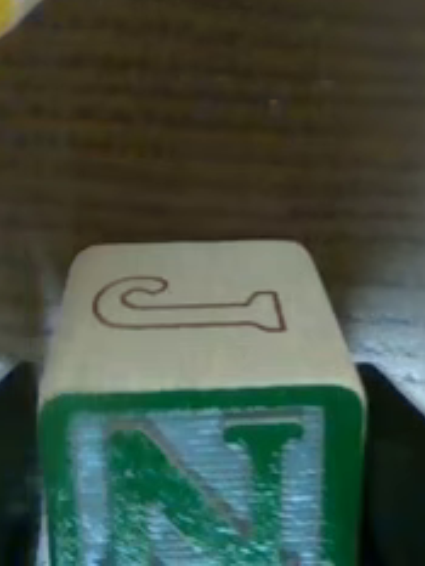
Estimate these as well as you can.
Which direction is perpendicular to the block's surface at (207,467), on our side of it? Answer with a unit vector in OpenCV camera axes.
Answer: x=0.04, y=0.40, z=-0.91
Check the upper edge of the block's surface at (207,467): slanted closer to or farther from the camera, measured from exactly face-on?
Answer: closer to the camera
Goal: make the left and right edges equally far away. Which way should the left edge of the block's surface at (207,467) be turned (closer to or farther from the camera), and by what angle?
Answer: turn it farther from the camera by 2 degrees
